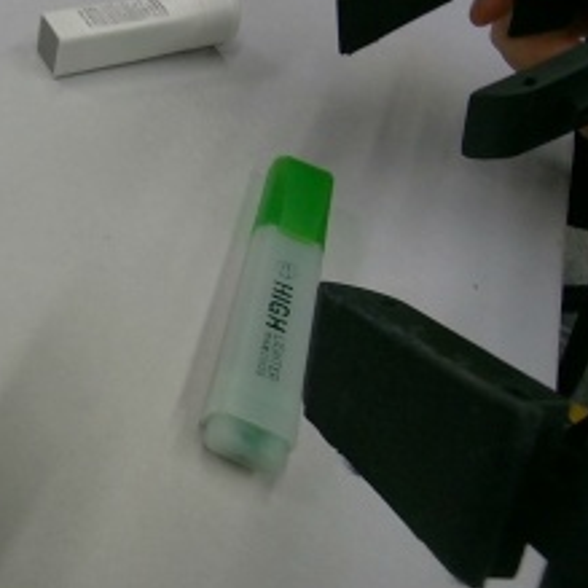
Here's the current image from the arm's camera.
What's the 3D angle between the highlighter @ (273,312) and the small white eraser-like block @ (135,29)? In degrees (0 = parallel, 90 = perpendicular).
45 degrees

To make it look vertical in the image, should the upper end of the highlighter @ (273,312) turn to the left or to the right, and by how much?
turn it 10 degrees left

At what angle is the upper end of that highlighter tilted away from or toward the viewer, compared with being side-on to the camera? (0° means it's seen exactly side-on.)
41 degrees away

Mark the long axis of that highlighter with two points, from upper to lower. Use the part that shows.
(300,158) and (245,467)

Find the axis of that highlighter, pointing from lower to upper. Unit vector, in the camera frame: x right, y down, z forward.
(0.11, -0.76, 0.64)

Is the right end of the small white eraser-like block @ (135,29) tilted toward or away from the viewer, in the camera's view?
away

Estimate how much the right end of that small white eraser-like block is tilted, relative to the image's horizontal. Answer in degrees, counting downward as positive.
-11

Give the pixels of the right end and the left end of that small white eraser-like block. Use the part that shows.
(240,9) and (38,49)

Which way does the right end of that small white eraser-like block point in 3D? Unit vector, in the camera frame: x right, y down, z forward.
(0.73, -0.31, 0.62)

